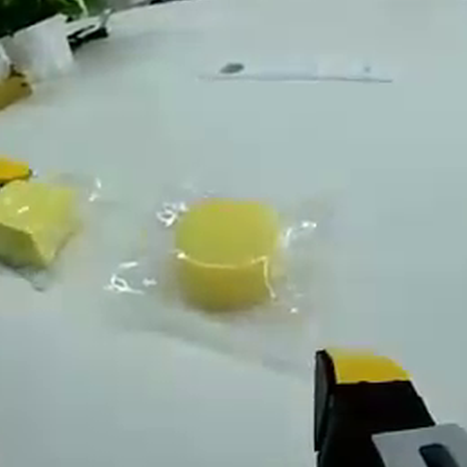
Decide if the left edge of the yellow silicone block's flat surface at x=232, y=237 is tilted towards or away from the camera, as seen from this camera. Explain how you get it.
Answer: Normal (right, down, forward): x=-0.16, y=-0.66, z=-0.74
Result: Away
